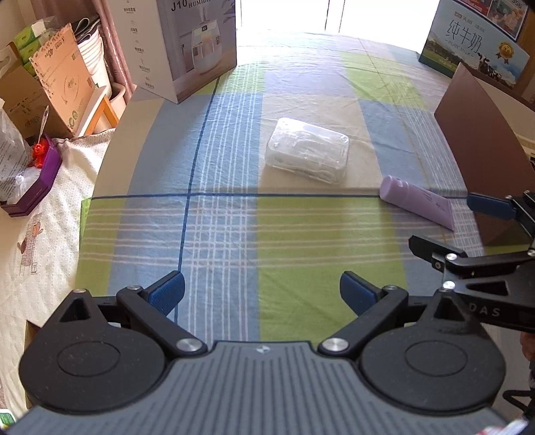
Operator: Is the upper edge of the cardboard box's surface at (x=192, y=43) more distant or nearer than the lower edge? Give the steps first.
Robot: Normal (right, down, forward): x=0.80, y=0.55, z=-0.22
Result: nearer
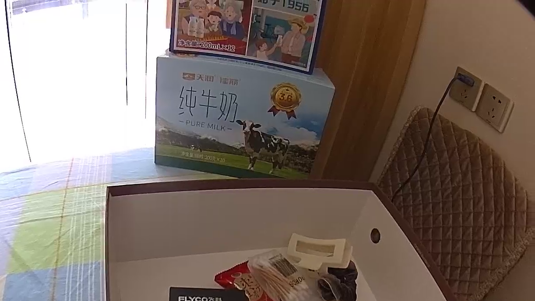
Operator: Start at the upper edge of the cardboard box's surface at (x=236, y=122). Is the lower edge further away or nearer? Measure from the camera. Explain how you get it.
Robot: Normal (right, down, forward): x=0.00, y=0.44, z=-0.90
Result: further away
